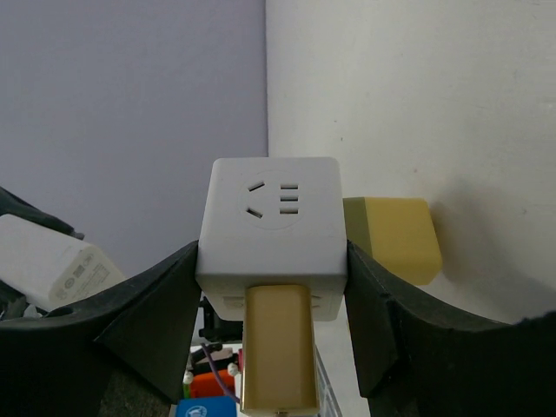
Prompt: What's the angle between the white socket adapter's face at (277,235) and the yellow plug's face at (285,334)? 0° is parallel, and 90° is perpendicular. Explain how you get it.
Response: Normal (right, down, forward): (0.00, -0.57, -0.82)
Other normal: (-0.04, -0.56, -0.83)
Result: 2°

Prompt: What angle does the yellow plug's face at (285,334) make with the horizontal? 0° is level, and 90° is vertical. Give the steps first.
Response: Normal (right, down, forward): (-0.04, -0.56, -0.83)
Up: (-0.99, 0.05, -0.14)
Result: 83°

